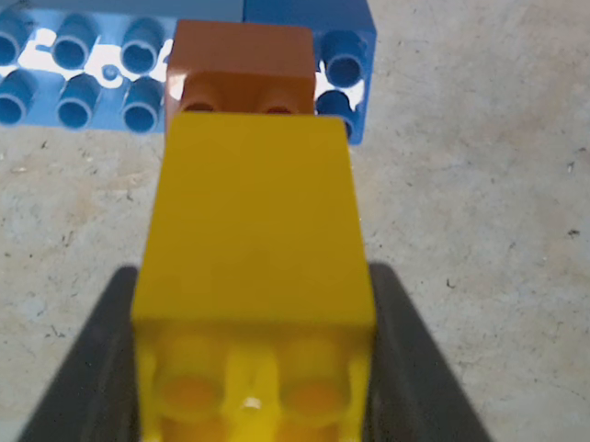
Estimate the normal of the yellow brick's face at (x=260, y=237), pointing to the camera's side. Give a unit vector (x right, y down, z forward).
(0.05, -0.66, -0.75)
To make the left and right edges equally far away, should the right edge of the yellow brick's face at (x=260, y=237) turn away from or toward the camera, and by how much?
turn it toward the camera by 2 degrees
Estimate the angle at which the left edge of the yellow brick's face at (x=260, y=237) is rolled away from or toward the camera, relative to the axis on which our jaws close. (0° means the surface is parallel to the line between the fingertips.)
toward by 1 degree
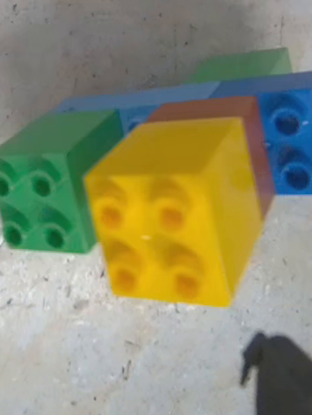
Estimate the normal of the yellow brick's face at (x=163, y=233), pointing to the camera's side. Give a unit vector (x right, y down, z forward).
(-0.22, 0.47, -0.85)
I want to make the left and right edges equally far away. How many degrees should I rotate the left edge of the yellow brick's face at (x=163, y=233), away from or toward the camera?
turn it toward the camera by 15 degrees
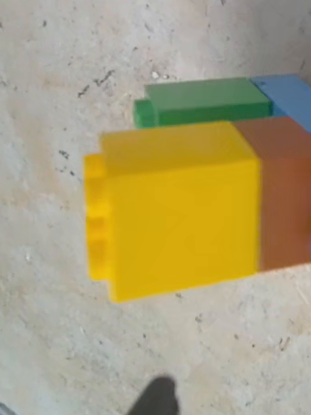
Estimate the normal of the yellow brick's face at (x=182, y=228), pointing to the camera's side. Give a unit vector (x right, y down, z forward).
(0.09, 0.47, -0.88)
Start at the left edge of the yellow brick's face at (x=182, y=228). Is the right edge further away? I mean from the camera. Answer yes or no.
yes
